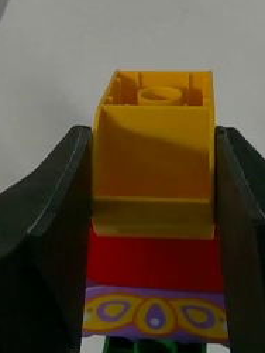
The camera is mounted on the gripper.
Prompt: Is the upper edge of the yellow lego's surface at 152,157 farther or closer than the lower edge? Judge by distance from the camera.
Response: Farther

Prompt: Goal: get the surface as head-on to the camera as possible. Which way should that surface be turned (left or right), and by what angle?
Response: Turn it right by 4 deg

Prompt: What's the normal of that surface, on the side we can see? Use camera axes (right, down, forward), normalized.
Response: [-0.10, -0.14, -0.98]

